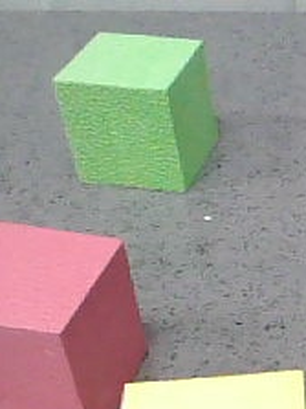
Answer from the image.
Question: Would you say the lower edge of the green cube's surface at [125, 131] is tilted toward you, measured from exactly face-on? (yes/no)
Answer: No.

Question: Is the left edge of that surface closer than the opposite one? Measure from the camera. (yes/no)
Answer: No.

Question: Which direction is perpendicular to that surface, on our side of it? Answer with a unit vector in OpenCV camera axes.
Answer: [-0.33, 0.55, -0.77]

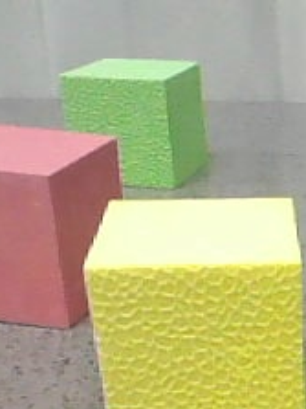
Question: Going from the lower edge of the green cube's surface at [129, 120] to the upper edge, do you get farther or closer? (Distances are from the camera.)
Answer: Closer.

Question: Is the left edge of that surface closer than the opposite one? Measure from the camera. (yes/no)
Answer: No.

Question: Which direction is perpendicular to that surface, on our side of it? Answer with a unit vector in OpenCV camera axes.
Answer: [-0.34, 0.29, -0.89]

